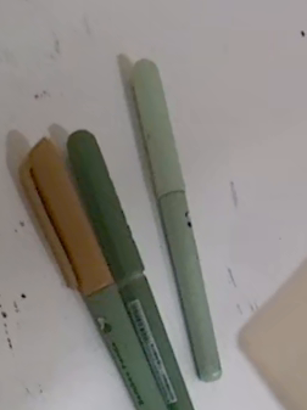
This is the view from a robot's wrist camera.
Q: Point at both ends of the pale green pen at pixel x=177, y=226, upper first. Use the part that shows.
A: x=139, y=60 and x=212, y=380
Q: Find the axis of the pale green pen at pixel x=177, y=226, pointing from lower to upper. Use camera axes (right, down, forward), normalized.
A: (-0.24, -0.93, 0.29)
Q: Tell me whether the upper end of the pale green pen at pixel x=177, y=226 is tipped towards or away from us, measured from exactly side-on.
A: Away.
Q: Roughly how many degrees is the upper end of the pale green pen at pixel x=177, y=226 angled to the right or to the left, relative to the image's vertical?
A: Left by 13 deg.
